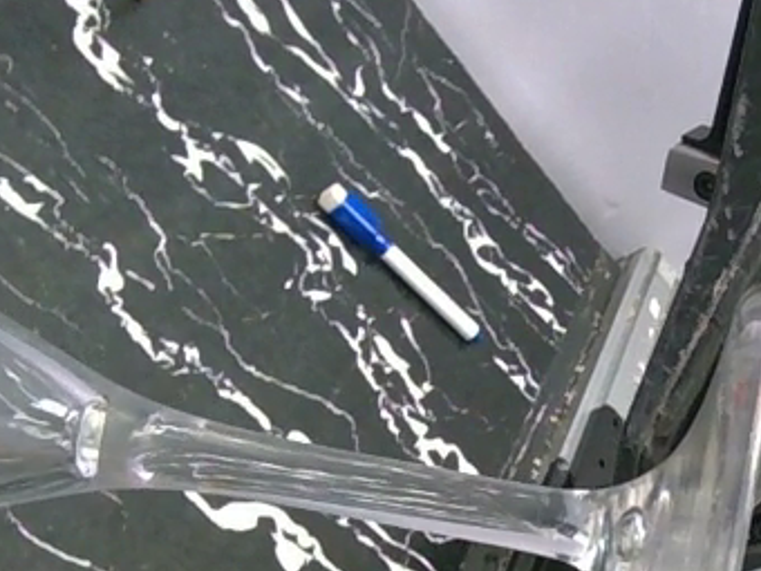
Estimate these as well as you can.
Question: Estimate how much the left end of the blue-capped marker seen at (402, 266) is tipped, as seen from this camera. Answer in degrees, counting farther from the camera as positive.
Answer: -19

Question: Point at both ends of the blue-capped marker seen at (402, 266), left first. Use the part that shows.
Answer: (324, 190) and (475, 337)

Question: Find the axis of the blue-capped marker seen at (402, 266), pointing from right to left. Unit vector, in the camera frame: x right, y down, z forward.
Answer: [-0.69, -0.65, -0.33]

